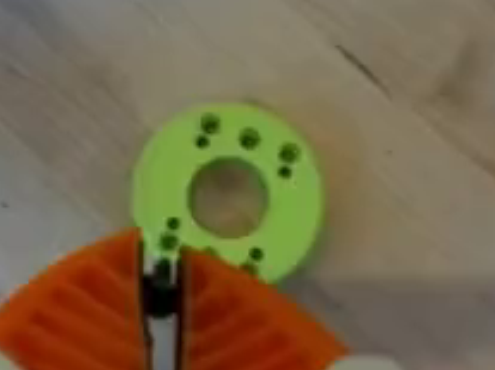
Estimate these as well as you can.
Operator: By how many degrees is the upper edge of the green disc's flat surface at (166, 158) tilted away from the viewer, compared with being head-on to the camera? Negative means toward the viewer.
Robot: 7
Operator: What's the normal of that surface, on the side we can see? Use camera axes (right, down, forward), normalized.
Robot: (0.07, -0.09, -0.99)
